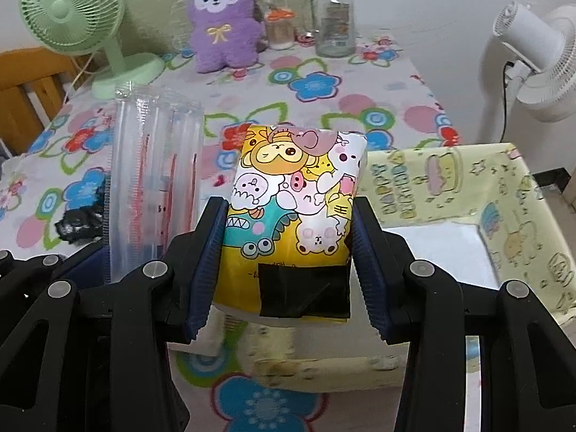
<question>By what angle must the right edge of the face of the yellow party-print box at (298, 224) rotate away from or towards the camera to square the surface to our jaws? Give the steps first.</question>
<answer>Normal (right, down, forward): [-0.08, -0.32, -0.95]
Line between the fingertips: [1.00, 0.00, 0.00]
Result: Turn it 5° away from the camera</answer>
